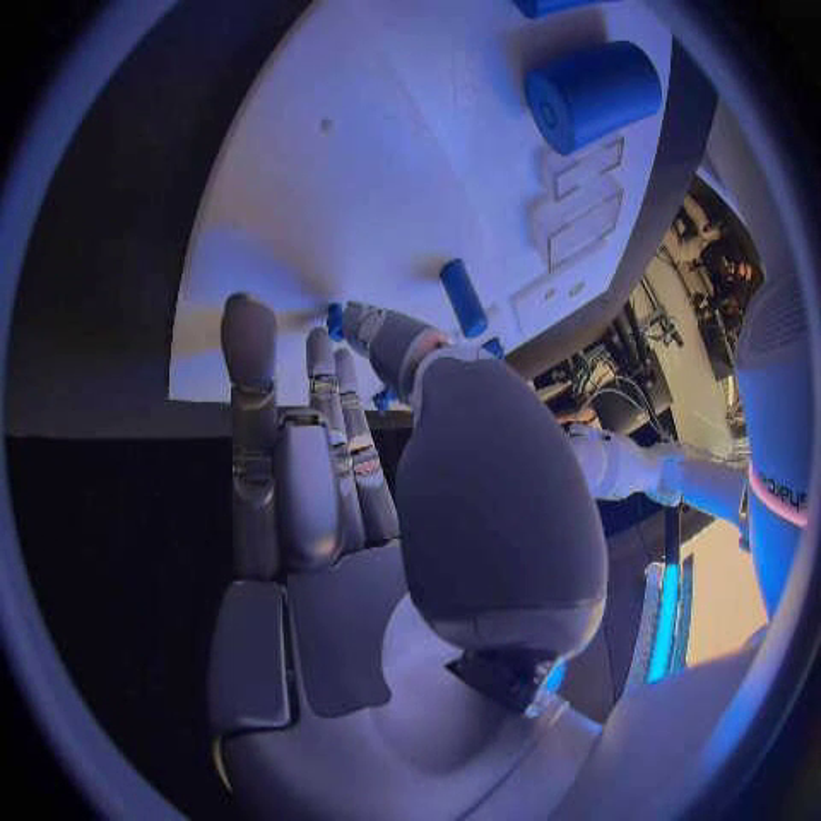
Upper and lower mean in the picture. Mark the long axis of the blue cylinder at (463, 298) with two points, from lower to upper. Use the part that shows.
(478, 334) and (448, 263)

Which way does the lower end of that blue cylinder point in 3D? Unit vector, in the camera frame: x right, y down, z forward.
(0.32, 0.92, -0.24)

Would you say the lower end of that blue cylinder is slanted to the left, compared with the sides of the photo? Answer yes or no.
no

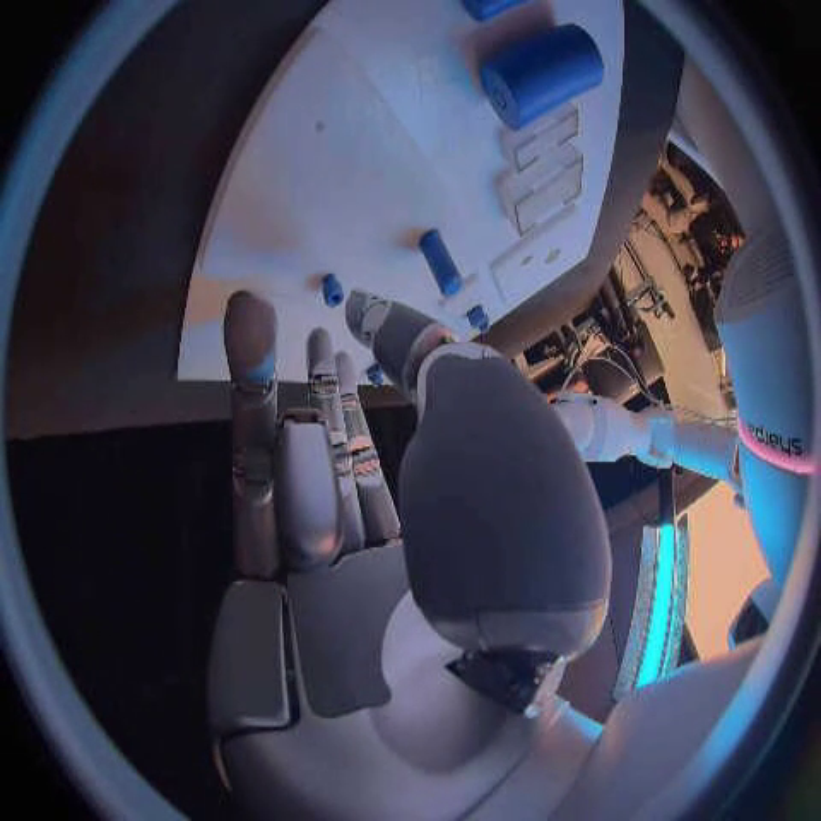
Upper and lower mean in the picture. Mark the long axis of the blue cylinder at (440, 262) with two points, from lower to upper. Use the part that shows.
(455, 292) and (425, 233)

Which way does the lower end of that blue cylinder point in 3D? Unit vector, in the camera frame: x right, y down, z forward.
(0.40, 0.90, -0.16)

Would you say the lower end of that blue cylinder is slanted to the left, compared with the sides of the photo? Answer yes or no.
no

